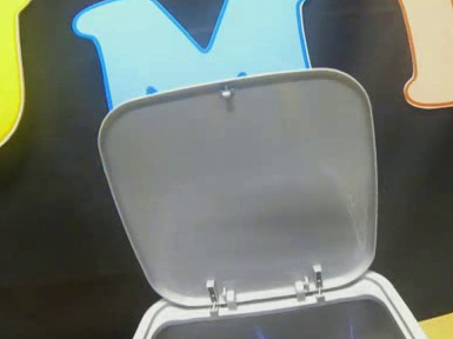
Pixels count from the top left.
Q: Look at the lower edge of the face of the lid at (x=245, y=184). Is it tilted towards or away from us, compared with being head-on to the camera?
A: Away
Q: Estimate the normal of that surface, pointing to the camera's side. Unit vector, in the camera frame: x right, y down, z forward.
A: [-0.02, 0.30, -0.95]
